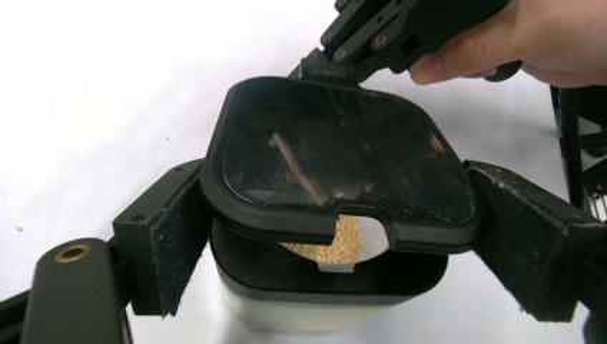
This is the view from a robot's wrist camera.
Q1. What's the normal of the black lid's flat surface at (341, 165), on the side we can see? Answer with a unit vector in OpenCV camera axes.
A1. x=0.15, y=-0.67, z=-0.72

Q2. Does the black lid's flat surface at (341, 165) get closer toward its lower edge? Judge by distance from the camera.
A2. yes

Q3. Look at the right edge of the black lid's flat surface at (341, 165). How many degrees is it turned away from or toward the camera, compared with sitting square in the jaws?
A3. away from the camera by 9 degrees

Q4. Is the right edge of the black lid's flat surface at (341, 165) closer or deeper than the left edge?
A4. deeper

